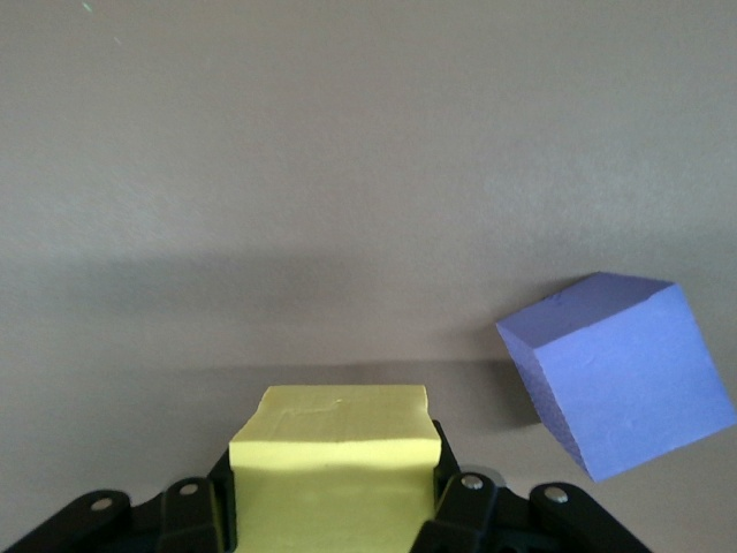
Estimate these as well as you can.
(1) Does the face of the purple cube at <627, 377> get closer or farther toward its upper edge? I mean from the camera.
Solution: closer
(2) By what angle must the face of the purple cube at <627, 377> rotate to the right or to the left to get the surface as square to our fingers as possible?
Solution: turn it right by 3°
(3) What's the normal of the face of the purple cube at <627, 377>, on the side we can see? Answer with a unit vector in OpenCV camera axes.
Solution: x=-0.05, y=0.07, z=-1.00
